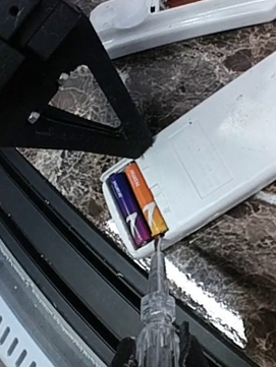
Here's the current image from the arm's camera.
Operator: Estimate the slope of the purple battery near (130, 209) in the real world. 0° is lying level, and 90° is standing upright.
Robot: 1°.
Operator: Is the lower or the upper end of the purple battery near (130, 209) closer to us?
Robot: Lower.
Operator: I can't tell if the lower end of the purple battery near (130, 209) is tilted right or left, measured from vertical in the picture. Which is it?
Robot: Right.
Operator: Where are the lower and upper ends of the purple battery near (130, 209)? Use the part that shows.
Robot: (146, 244) and (114, 174)
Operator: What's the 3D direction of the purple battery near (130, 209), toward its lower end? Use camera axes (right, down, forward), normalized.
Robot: (0.40, 0.82, -0.41)
